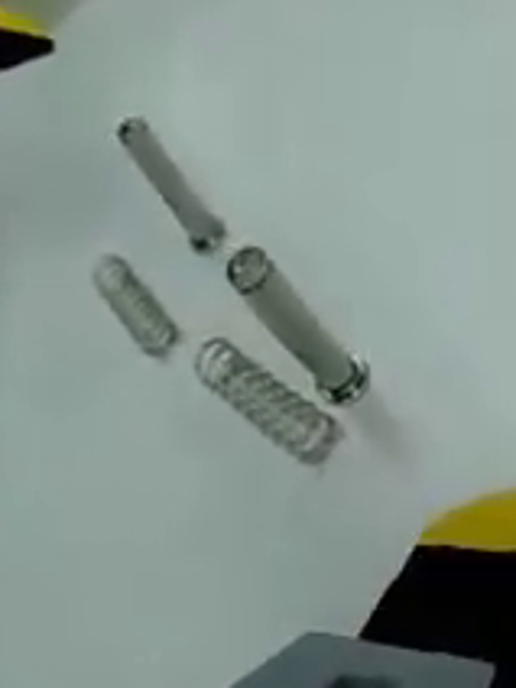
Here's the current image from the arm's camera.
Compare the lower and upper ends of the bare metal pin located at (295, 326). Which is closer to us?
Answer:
upper
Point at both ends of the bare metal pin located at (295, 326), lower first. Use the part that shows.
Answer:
(358, 397) and (236, 253)
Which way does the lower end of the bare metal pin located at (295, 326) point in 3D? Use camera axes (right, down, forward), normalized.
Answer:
(0.49, 0.49, 0.72)
